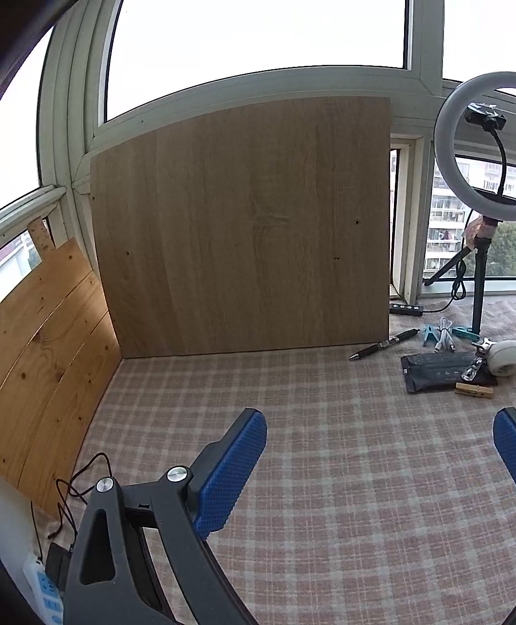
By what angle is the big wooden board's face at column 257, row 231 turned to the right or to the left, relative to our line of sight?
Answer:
13° left.
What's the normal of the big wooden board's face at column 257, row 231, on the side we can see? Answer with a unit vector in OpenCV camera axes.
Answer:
[-0.20, 0.37, -0.91]
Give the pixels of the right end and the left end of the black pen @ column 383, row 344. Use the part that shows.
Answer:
column 418, row 329 and column 349, row 359
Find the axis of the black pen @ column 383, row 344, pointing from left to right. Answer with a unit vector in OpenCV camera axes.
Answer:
[0.94, -0.30, 0.14]
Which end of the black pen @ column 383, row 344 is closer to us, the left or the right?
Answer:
Left.
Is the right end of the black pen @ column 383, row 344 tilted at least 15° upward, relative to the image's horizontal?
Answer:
Yes.
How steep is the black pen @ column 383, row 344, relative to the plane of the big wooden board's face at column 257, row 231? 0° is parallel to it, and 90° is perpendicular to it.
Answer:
25°.
